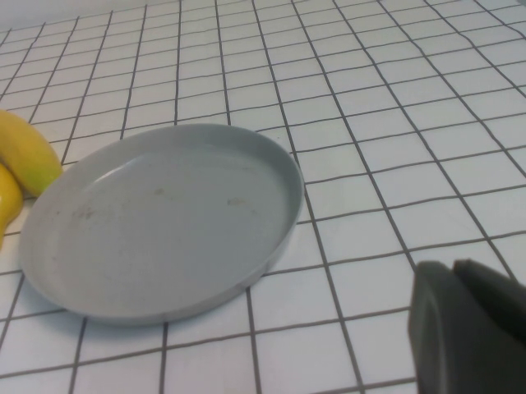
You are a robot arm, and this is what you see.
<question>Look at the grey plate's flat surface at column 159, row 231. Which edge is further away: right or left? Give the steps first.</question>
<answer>Normal (right, down, forward): (-0.13, -0.75, -0.65)
Result: Left.</answer>
